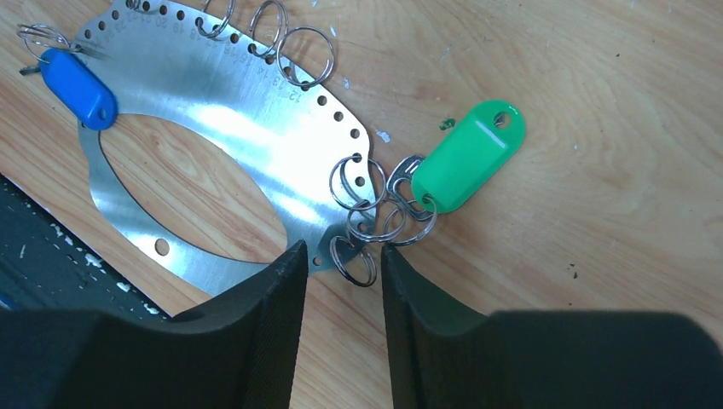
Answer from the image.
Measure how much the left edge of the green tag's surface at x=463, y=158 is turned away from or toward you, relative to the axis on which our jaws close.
Away by 13 degrees

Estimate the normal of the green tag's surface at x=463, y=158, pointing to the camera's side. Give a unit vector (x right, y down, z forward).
x=-0.22, y=0.12, z=-0.97

